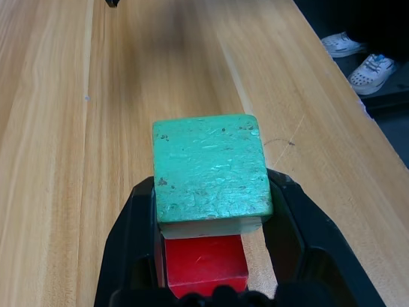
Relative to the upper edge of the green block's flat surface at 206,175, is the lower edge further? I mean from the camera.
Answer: no
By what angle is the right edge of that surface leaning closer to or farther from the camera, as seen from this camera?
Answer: farther by 3°
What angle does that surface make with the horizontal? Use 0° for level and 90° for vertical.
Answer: 11°
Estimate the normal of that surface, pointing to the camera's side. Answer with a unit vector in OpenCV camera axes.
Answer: x=0.04, y=-0.44, z=-0.90
